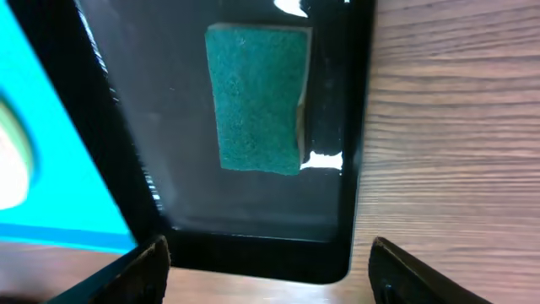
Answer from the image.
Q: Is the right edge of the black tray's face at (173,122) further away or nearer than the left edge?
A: Nearer.
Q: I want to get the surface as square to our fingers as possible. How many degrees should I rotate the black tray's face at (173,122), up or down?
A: Turn it 8 degrees up.
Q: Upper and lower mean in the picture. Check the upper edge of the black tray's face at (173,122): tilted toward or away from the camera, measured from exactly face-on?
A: Toward the camera.
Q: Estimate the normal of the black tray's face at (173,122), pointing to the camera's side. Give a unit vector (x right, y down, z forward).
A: (-0.19, 0.53, -0.83)
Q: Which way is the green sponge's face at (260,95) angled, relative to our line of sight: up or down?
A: Down.
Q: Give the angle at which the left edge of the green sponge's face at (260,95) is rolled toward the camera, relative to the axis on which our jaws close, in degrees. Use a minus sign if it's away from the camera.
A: -10
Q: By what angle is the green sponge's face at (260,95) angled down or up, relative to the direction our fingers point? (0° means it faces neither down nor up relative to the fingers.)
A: 10 degrees down.
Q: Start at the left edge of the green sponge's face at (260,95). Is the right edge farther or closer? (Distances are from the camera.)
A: Closer.
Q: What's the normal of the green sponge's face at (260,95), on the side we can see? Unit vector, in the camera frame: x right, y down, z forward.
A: (-0.17, 0.56, -0.81)
